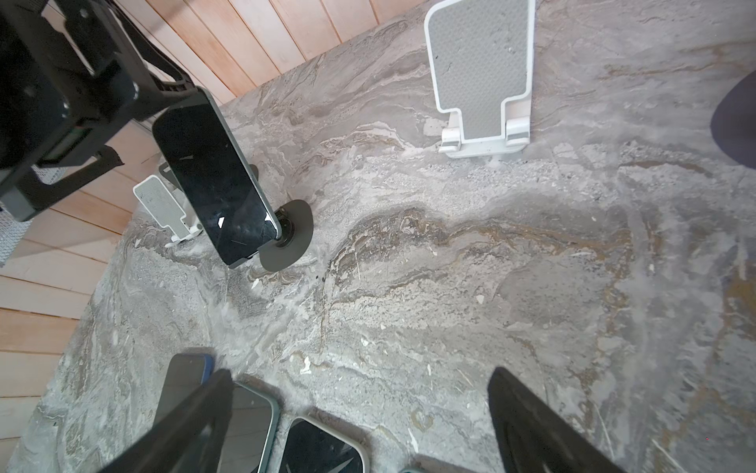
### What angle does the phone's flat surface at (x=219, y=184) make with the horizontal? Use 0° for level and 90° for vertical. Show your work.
Normal (right, down, forward): (-0.07, 0.20, -0.98)
Up: (-0.42, -0.39, -0.82)
Result: 42°

